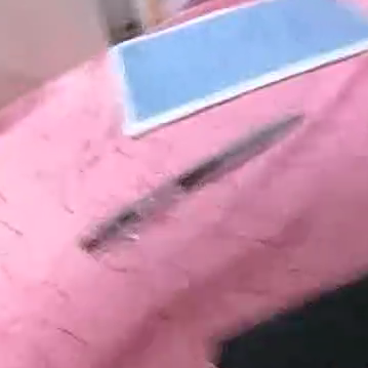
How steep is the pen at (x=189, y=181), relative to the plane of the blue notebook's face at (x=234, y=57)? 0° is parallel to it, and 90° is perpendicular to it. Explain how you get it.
Ends: right (x=301, y=117); left (x=81, y=248)
Axis, left to right (right, down, forward): (0.84, -0.47, 0.27)
Other normal: (-0.31, -0.82, -0.48)
Result: 1°
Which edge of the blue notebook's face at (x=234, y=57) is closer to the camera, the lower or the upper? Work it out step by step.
Normal (right, down, forward): (-0.31, -0.82, -0.48)
Result: Lower
